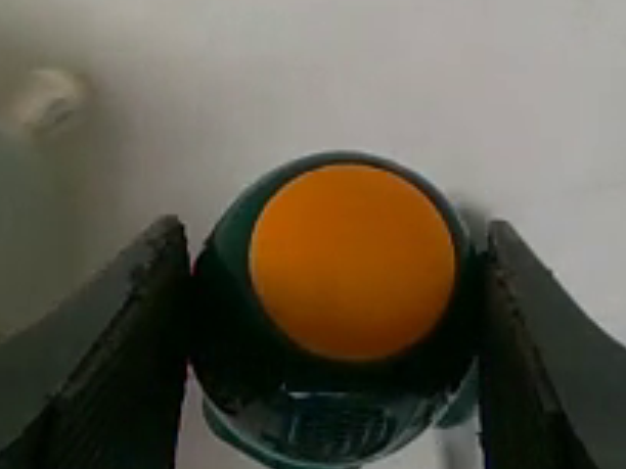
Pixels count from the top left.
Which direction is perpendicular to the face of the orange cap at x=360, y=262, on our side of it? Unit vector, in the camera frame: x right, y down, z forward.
[0.00, -0.28, -0.96]
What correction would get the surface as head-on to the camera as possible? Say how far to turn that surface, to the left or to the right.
turn it left by 2 deg
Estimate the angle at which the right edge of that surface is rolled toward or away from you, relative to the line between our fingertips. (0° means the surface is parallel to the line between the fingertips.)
away by 3 deg
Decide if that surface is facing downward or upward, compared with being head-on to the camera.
up
